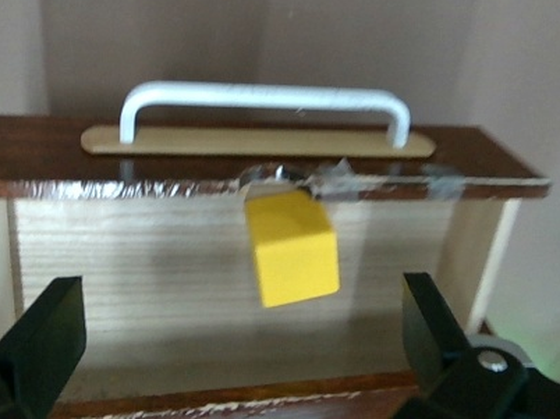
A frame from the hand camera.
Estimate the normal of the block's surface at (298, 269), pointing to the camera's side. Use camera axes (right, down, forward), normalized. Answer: (0.18, 0.50, -0.85)
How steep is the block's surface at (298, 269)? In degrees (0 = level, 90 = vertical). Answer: 7°
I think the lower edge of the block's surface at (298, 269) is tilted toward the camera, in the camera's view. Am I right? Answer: No
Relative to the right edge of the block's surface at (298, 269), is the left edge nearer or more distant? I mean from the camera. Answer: Nearer
